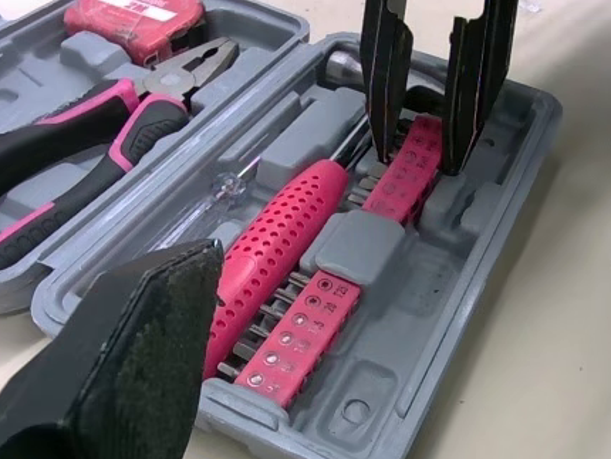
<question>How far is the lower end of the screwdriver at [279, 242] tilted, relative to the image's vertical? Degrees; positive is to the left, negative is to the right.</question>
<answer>36</answer>
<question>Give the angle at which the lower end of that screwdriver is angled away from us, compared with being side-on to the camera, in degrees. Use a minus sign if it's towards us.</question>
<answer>-40</answer>
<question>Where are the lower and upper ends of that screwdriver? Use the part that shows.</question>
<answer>[189, 368] and [368, 119]</answer>
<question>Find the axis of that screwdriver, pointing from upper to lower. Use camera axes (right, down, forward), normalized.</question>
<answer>x=-0.44, y=0.64, z=-0.63</answer>
